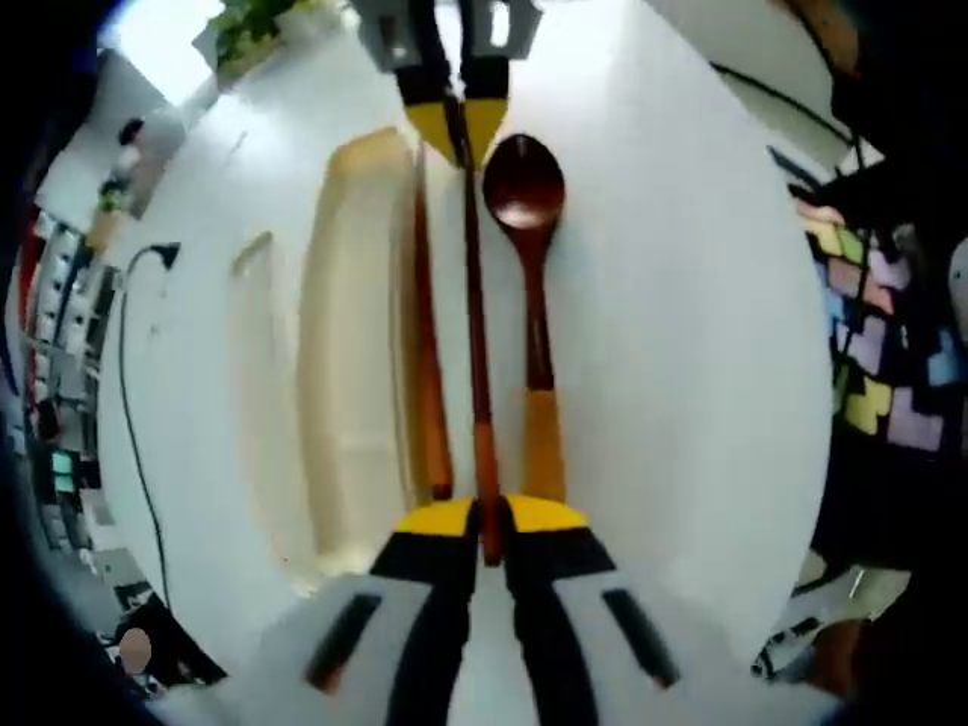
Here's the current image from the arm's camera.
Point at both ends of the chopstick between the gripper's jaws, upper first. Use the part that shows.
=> [468, 148] and [493, 565]
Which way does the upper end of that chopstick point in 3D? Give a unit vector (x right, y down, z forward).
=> [-0.06, -0.98, 0.21]
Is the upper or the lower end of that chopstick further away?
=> The upper end
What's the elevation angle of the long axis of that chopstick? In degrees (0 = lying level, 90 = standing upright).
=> 1 deg
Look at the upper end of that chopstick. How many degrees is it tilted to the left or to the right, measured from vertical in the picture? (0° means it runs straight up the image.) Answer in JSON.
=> {"direction": "left", "degrees": 4}
